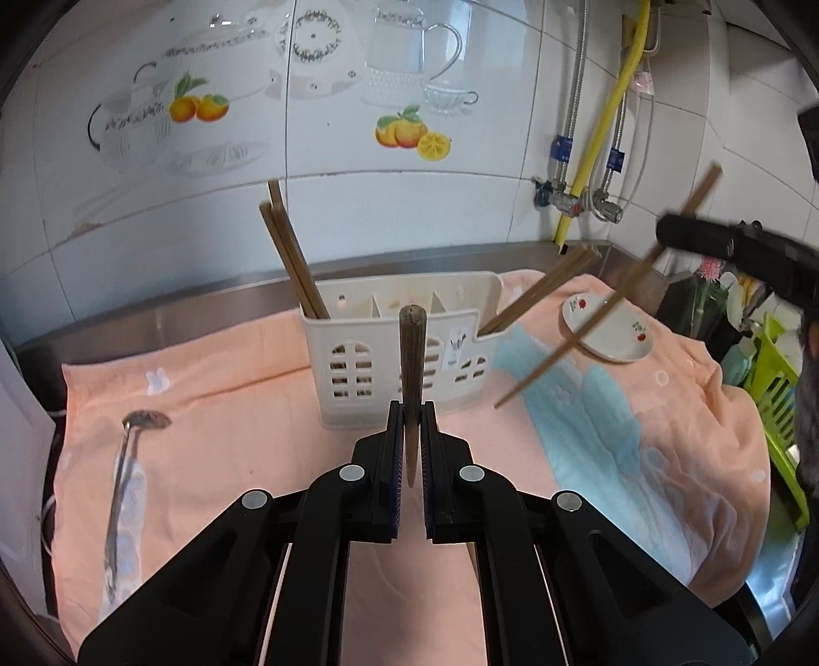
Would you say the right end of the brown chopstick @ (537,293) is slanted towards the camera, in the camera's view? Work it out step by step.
Ends: right (594,247); left (479,338)
Axis, left to right (right, down, forward): [0.37, -0.42, -0.83]
Result: yes
